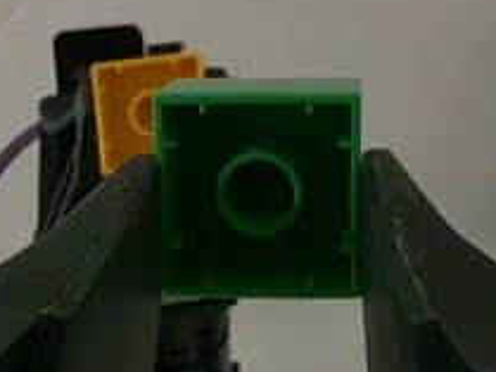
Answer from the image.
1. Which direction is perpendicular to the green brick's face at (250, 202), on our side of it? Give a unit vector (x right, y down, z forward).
x=-0.14, y=0.19, z=-0.97
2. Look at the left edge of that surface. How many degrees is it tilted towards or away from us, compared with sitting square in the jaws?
5 deg away
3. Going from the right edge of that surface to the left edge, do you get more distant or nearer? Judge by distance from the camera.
more distant
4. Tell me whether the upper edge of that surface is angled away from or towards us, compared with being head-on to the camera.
towards
